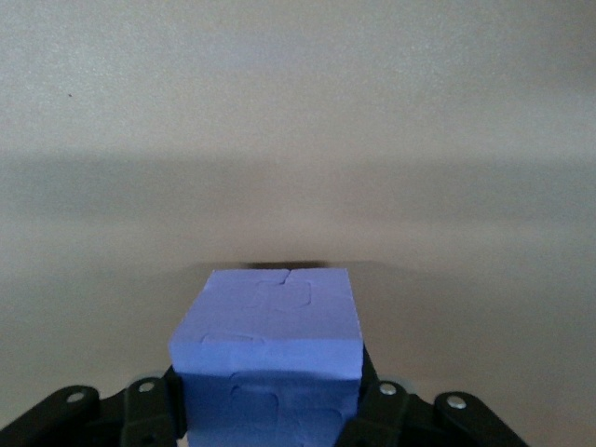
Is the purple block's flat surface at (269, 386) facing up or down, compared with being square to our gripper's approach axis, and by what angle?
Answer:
down by 9°
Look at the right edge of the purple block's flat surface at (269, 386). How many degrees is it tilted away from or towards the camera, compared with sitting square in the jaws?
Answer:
towards by 2°
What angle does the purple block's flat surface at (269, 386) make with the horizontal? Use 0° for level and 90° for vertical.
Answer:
3°
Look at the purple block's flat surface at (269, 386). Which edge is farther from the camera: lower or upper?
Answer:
lower
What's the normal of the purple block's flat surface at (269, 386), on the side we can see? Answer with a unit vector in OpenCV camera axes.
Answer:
x=-0.05, y=0.23, z=-0.97
